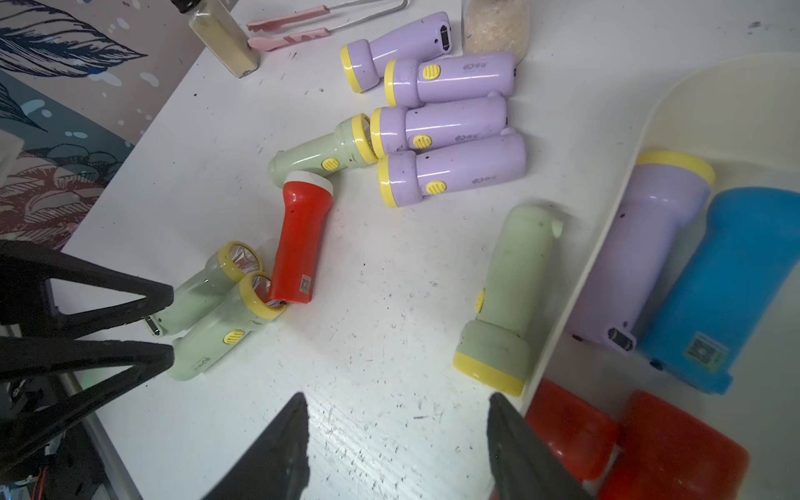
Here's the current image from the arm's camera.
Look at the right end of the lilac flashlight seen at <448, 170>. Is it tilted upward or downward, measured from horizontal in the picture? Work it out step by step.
Ends: right <525, 152>; left <379, 185>
Result: Up.
